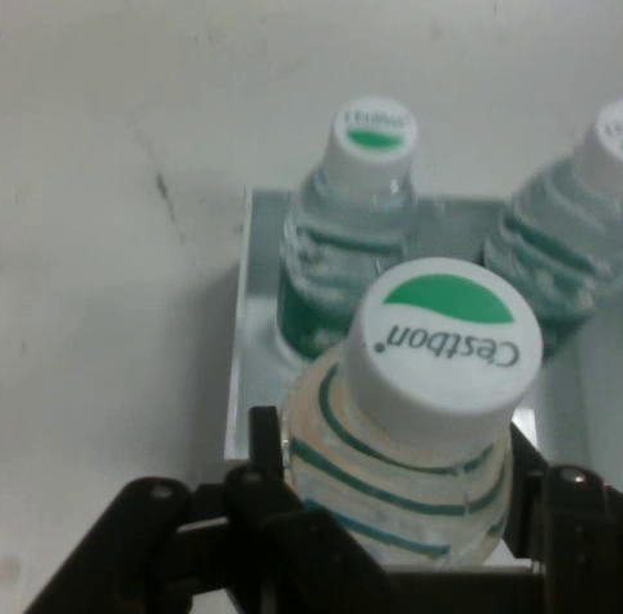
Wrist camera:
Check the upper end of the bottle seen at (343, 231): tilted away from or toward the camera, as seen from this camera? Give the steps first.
Ends: upper (394, 100); lower (295, 355)
Axis, lower to upper (right, down, forward): x=0.23, y=-0.60, z=-0.77
Result: toward
